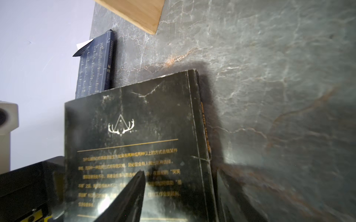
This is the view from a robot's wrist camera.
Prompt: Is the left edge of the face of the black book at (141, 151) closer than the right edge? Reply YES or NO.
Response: NO

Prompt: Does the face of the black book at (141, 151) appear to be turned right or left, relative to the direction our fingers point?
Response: Left

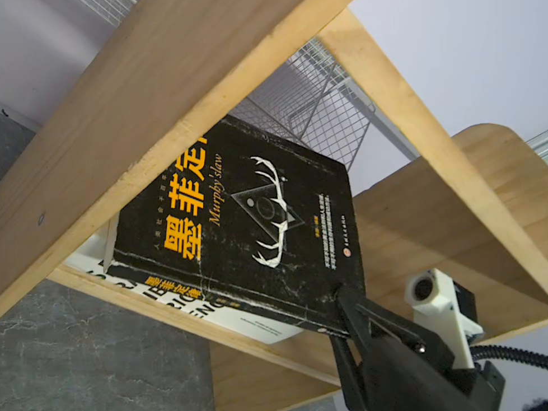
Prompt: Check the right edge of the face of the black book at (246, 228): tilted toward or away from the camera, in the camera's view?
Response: Away from the camera

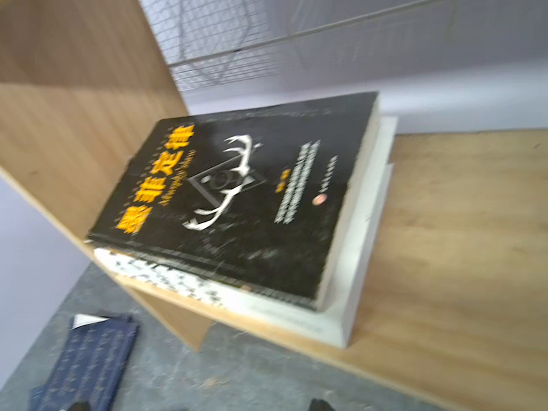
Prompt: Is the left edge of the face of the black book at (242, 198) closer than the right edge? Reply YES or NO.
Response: NO

